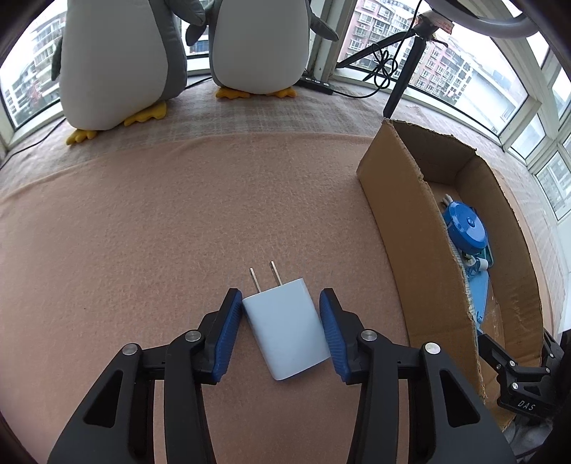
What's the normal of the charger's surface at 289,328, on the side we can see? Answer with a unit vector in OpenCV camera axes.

(0.10, -0.43, -0.90)

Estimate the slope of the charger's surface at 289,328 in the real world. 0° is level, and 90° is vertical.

5 degrees

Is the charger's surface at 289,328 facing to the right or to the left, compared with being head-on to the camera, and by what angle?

7 degrees right

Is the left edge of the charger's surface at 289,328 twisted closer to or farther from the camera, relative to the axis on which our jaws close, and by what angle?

4 degrees closer

